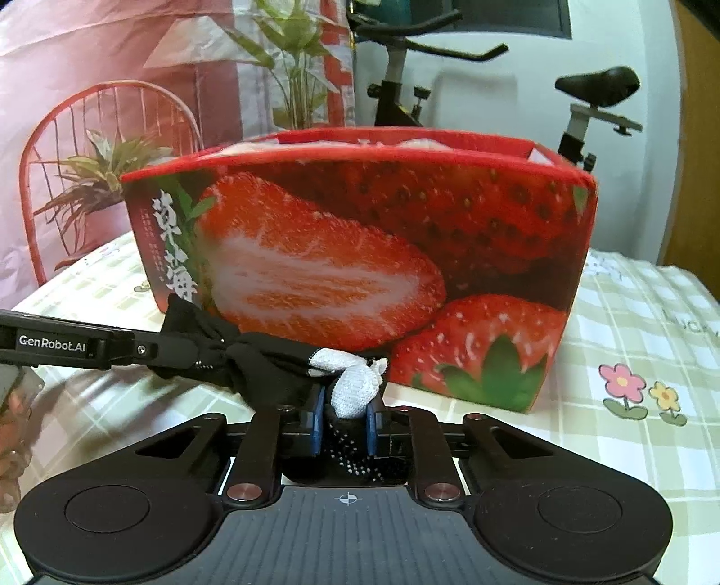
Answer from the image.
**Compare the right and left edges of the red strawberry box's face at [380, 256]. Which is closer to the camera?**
Right.

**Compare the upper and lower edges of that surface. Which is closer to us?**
Upper.

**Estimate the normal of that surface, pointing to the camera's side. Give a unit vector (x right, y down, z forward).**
[-0.39, 0.47, -0.79]

